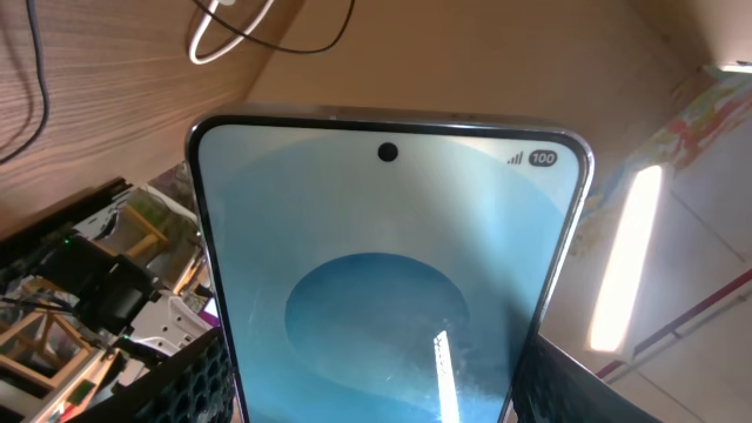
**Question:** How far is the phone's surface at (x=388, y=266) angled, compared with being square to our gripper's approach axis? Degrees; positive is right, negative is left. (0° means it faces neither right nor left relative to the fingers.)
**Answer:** -1

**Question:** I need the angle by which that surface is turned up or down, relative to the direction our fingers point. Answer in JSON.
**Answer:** {"direction": "none", "degrees": 0}

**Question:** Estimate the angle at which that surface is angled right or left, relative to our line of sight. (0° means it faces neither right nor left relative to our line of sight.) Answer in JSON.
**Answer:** {"direction": "none", "degrees": 0}

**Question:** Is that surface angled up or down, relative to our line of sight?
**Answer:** Down

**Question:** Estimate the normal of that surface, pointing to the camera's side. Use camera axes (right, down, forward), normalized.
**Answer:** x=-0.02, y=0.44, z=-0.90

